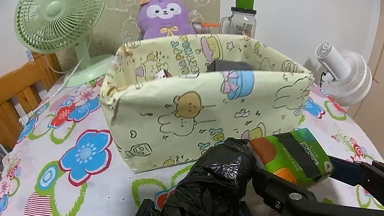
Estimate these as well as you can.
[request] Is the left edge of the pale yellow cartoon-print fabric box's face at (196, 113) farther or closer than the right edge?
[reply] Closer
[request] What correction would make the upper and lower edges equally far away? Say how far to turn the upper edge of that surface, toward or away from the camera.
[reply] Turn it 41° away from the camera
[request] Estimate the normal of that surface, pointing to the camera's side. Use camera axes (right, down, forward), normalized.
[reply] x=0.26, y=0.60, z=-0.76
